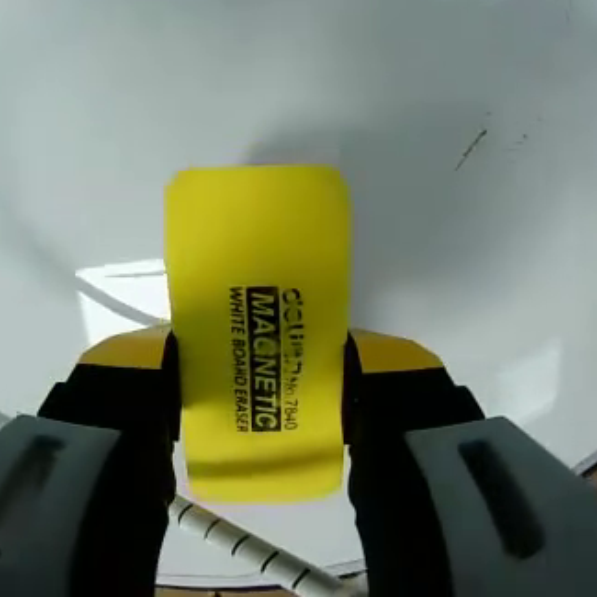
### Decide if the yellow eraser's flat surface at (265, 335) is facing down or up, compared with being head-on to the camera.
Down

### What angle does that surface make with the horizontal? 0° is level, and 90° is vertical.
3°

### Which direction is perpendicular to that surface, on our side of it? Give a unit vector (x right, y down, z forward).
[0.11, 0.21, -0.97]

